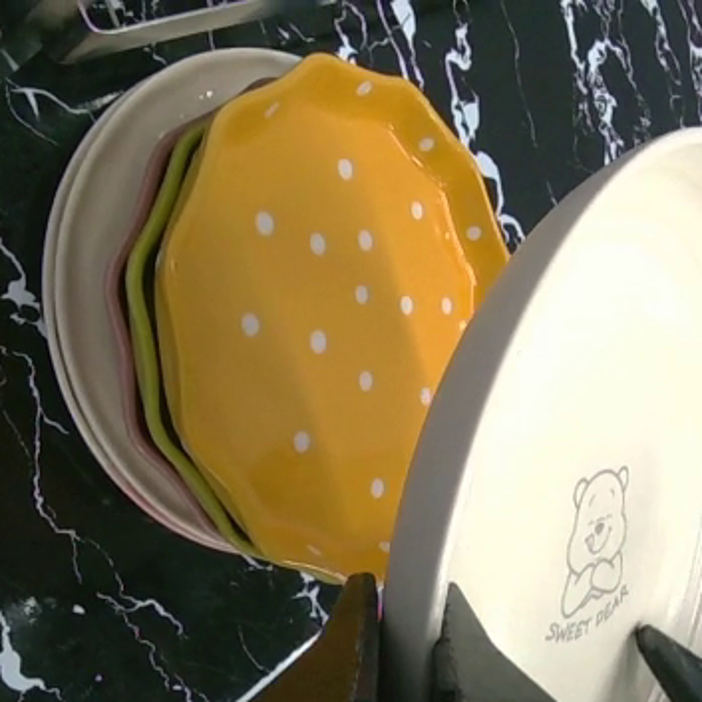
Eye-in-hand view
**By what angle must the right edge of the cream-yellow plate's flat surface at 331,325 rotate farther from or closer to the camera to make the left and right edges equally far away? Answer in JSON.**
{"turn": "closer", "degrees": 45}

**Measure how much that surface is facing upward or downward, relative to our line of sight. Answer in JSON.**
{"direction": "up", "degrees": 4}

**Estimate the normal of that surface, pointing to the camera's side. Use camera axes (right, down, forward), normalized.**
x=0.73, y=-0.03, z=-0.68

